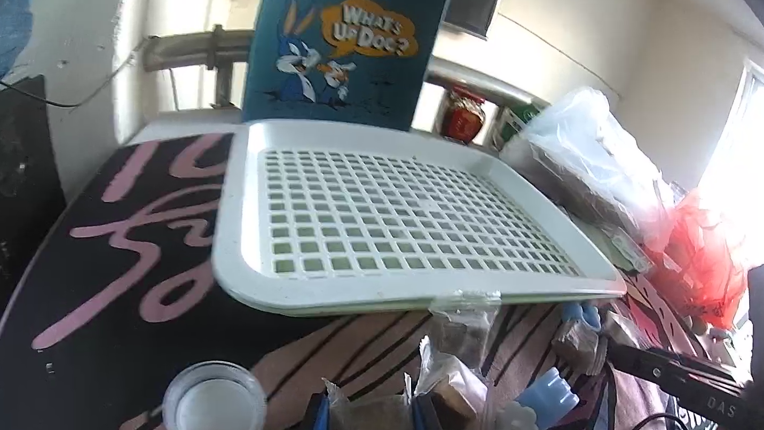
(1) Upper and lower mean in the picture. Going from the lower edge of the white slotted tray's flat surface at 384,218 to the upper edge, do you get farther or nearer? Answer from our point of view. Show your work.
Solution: Normal (right, down, forward): [0.25, -0.84, -0.47]
Result: farther
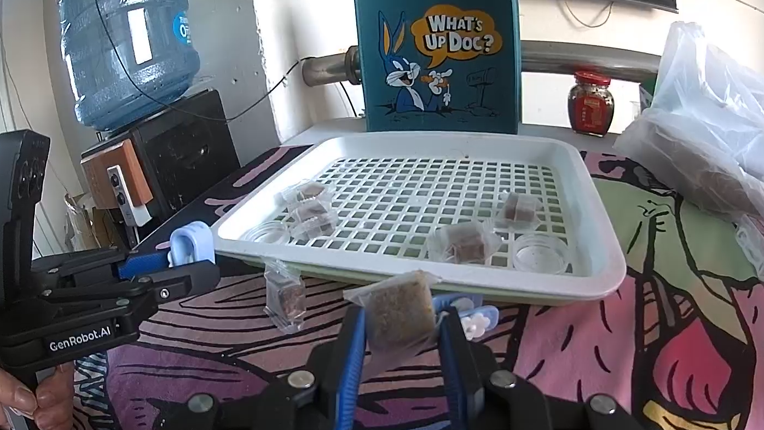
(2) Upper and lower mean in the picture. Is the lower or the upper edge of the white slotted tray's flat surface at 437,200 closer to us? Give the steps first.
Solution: Normal (right, down, forward): [-0.13, -0.86, -0.50]
Result: lower
